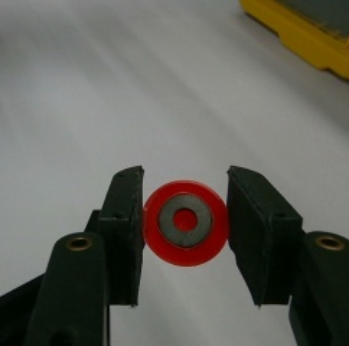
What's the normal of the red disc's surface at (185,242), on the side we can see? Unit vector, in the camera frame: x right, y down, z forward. [0.00, -0.09, -1.00]
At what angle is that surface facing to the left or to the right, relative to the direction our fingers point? 3 deg left.
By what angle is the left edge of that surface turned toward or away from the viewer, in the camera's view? 2 deg toward.
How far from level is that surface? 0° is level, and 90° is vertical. 30 deg.
